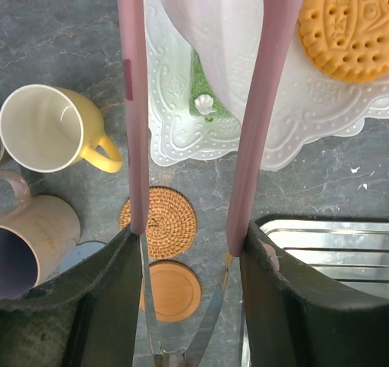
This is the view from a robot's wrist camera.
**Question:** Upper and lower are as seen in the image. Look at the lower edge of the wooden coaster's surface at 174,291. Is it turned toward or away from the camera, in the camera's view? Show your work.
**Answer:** Normal (right, down, forward): x=-0.02, y=0.22, z=-0.98
Result: Away from the camera

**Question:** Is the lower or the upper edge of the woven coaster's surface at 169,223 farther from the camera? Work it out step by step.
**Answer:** Normal (right, down, forward): x=0.01, y=0.23, z=-0.97
Result: The lower edge

